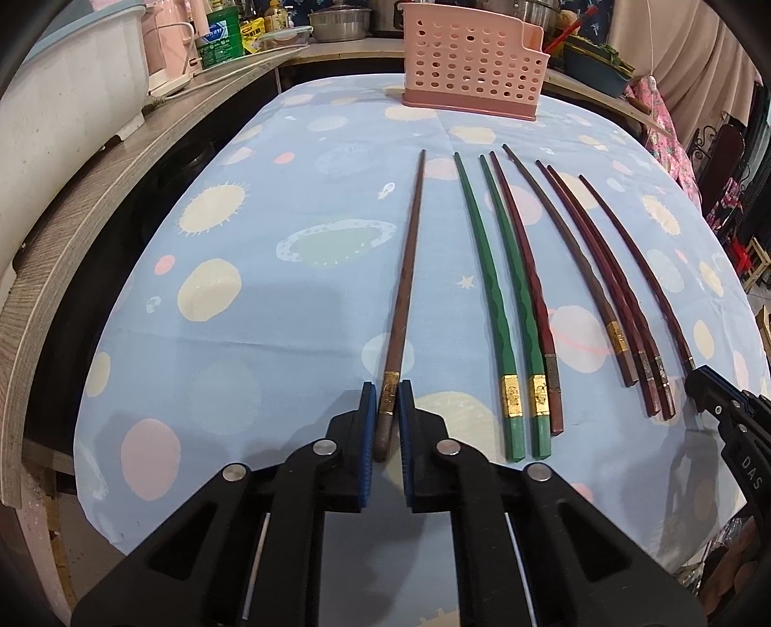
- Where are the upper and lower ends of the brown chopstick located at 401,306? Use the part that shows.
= 423,150 and 377,462
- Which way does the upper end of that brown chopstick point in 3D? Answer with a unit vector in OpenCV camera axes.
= [0.15, -0.85, 0.51]
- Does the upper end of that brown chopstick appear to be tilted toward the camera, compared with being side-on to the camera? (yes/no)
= No.
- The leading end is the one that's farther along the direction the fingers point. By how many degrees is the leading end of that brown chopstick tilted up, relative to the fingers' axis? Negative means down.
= 43
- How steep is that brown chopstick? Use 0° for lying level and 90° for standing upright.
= 0 degrees.
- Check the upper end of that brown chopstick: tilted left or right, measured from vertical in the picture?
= Right.
